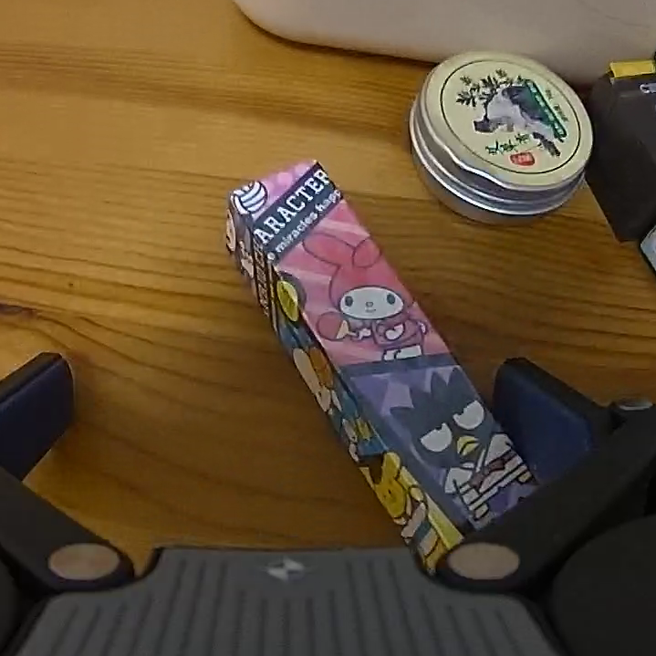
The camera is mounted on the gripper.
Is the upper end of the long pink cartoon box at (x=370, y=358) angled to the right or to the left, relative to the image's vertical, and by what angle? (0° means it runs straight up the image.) 32° left
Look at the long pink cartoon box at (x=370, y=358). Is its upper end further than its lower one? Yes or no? yes
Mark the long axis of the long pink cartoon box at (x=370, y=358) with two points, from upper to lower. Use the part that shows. (x=257, y=176) and (x=484, y=537)
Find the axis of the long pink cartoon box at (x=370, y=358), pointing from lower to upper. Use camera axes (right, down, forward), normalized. (-0.49, -0.81, 0.34)
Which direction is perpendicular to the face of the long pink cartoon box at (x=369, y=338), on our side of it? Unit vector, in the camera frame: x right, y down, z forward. (0.07, -0.42, -0.90)
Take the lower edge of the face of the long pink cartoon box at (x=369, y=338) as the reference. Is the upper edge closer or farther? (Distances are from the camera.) farther
